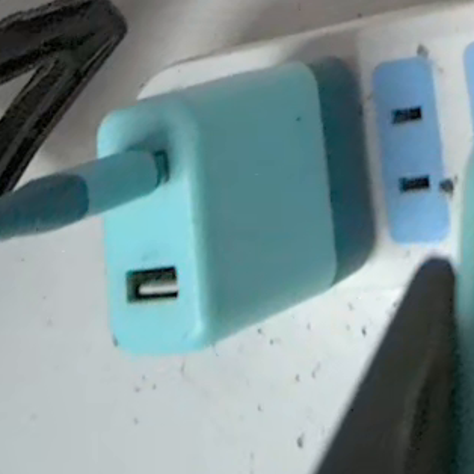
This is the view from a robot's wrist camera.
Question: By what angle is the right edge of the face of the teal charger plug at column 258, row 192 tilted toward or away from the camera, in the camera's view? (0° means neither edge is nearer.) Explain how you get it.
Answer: Normal (right, down, forward): x=0.64, y=0.10, z=-0.76
Result: away by 41°

